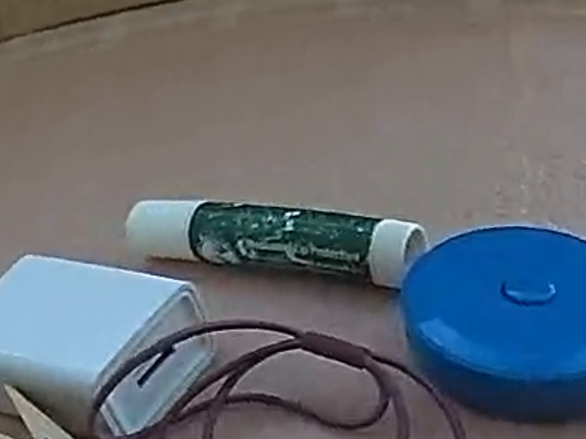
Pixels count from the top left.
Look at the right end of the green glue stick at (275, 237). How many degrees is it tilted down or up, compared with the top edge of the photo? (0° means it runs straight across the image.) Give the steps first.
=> Ends: right (423, 260); left (126, 224)
Result: 7° down
